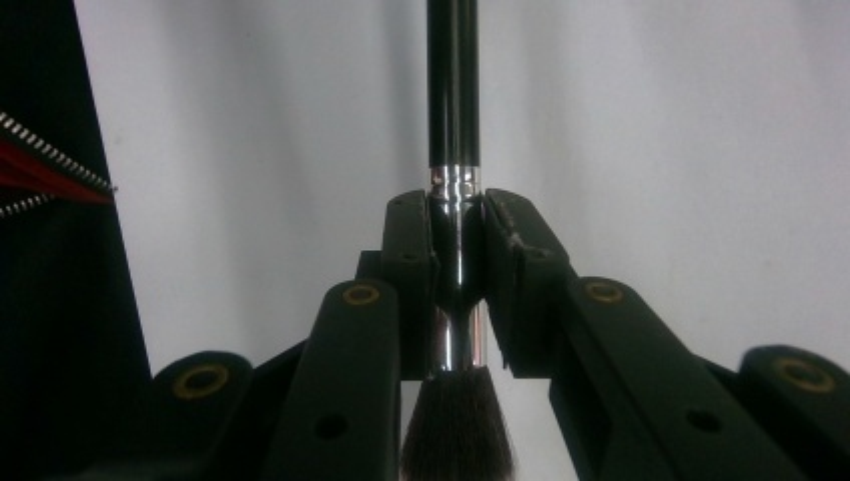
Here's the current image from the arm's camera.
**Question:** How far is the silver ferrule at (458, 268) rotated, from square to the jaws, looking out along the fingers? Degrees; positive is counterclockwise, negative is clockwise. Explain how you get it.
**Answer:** Ends: upper (457, 166); lower (460, 374)
Axis, lower to upper (right, down, forward): (-0.02, -1.00, -0.09)
Fingers: (-0.01, -0.31, 0.95)
Result: 1

